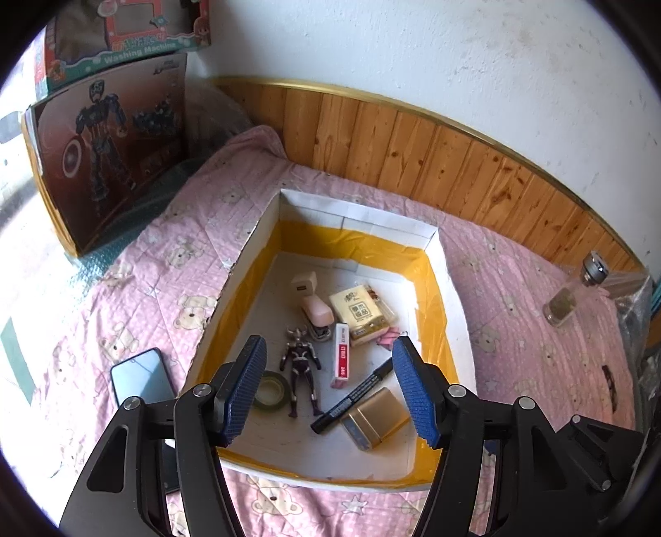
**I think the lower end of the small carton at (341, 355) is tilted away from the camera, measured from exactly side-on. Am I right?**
No

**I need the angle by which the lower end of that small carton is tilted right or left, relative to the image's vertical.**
Left by 1 deg

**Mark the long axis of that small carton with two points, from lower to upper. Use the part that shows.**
(340, 388) and (341, 323)

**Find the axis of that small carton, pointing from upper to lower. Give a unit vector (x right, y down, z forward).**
x=-0.03, y=0.75, z=-0.66

